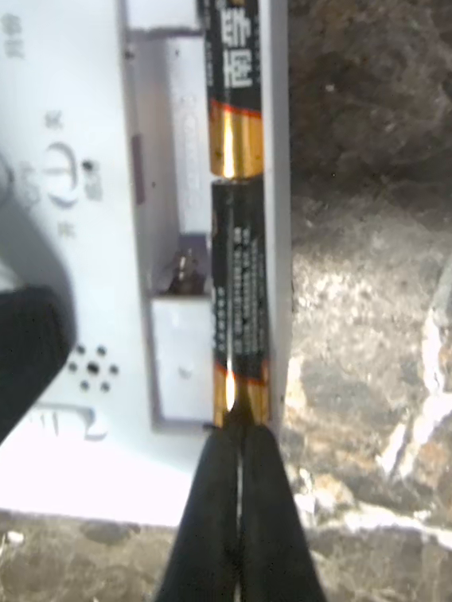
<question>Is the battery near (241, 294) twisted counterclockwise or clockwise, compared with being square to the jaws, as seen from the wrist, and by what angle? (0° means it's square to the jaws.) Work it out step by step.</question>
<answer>Ends: upper (238, 178); lower (244, 424)
Axis, lower to upper (right, down, forward): [-0.03, -0.93, -0.36]
Fingers: [0.02, -0.67, 0.74]
Result: 2° counterclockwise</answer>
